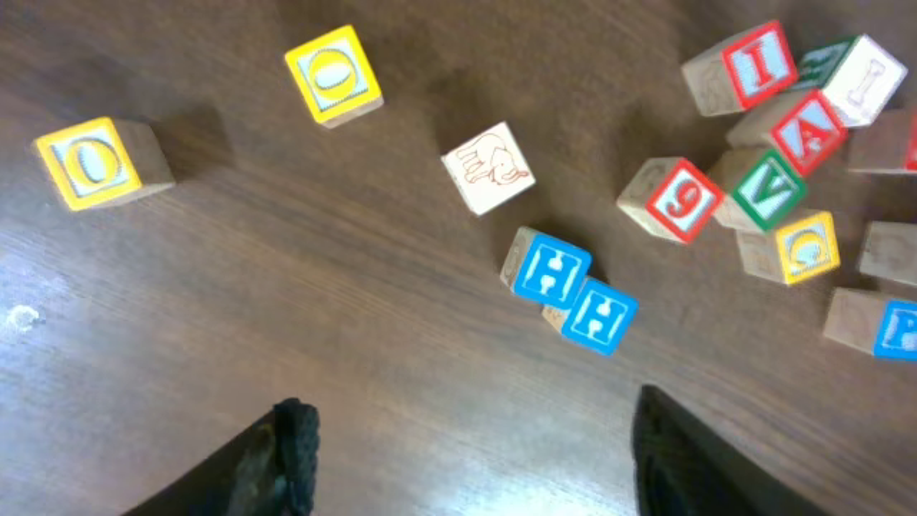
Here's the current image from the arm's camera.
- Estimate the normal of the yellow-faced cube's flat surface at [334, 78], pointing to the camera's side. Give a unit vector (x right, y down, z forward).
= (0.09, 0.19, -0.98)
